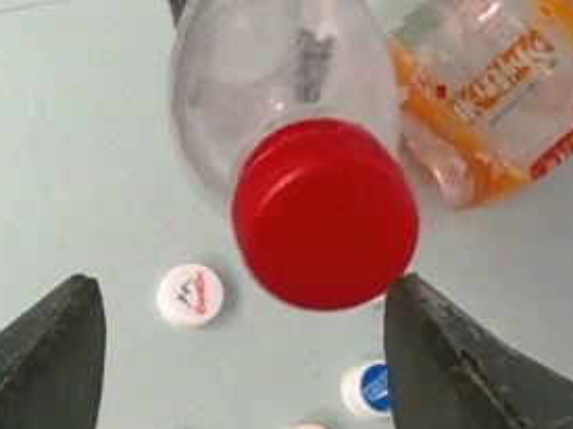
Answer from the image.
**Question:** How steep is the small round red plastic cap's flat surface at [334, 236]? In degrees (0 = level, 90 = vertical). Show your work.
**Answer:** Normal (right, down, forward): [0.16, 0.35, -0.92]
Up: [0.37, -0.30, -0.88]
Result: 40 degrees

